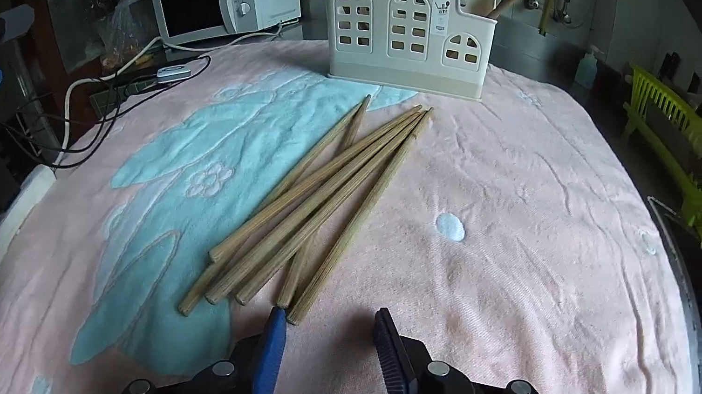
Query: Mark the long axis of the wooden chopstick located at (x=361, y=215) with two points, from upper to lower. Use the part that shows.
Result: (x=431, y=107) and (x=290, y=322)
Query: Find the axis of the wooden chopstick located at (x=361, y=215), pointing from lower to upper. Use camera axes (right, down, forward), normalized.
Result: x=0.45, y=-0.62, z=0.65
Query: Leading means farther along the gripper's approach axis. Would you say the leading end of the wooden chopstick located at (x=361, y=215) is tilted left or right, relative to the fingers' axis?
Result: right
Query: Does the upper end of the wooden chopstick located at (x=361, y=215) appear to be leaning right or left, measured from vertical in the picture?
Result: right
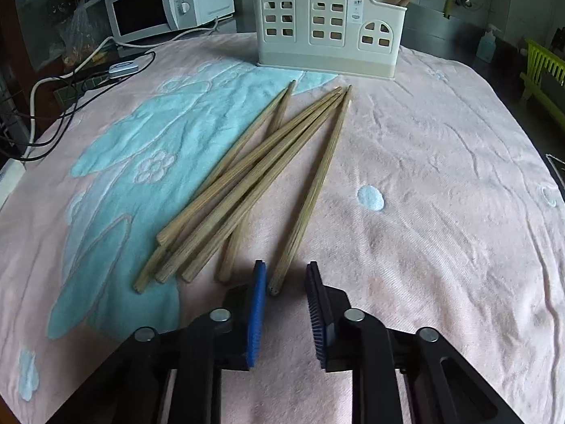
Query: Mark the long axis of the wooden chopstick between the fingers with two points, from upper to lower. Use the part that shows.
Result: (x=352, y=86) and (x=271, y=295)
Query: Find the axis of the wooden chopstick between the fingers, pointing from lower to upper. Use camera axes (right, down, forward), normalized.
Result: x=0.36, y=-0.77, z=0.53
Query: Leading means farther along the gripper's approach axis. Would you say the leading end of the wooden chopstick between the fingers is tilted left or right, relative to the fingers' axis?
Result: right
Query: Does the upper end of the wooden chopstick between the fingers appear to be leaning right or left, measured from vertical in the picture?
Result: right
